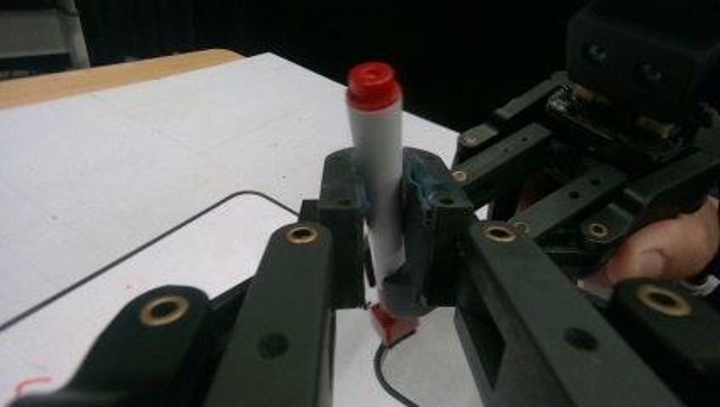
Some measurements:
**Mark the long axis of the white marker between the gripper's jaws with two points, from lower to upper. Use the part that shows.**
x=390, y=285 and x=371, y=62

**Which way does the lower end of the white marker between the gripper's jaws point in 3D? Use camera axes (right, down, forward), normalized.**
(0.10, 0.85, 0.52)

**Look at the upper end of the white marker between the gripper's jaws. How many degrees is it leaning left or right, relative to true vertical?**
21° left

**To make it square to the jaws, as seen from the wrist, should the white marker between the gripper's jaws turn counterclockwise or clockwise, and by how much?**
turn it 6° clockwise

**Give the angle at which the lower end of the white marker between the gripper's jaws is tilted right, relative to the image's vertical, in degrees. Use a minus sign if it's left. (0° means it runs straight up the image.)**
5

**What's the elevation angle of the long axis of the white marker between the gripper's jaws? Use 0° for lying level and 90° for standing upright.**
69°

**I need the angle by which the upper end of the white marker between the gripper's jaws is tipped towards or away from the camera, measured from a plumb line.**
1° towards

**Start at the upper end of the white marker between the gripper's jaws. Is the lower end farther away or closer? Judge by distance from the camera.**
farther away

